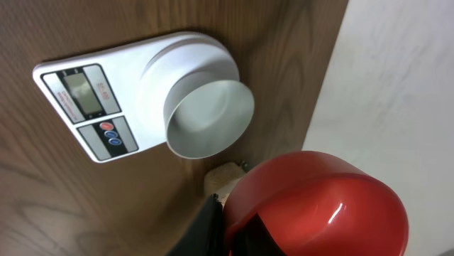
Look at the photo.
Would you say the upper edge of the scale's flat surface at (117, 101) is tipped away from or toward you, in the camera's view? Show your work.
Normal (right, down, forward): [0.34, 0.67, -0.65]
Result: Toward me.
